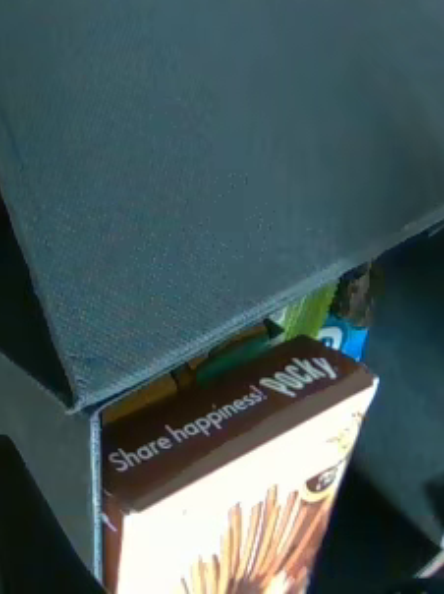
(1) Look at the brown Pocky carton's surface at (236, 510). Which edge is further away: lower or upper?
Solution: the lower edge
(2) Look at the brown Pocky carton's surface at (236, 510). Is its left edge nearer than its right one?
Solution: yes
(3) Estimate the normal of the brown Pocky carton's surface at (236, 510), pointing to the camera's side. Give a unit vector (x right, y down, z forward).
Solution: (0.69, 0.41, -0.59)
